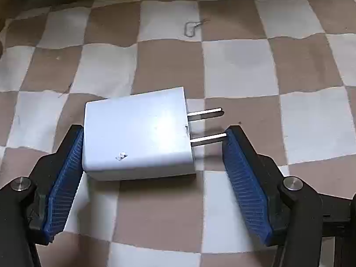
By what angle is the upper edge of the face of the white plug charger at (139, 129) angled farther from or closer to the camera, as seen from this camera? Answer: 27° farther
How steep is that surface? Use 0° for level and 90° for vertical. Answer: 4°
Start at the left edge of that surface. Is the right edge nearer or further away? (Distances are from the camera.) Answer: Nearer
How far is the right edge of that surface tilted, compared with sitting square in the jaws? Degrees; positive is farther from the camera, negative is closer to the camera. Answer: -11
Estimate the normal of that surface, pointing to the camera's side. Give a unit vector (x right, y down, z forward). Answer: x=-0.12, y=-0.42, z=-0.90
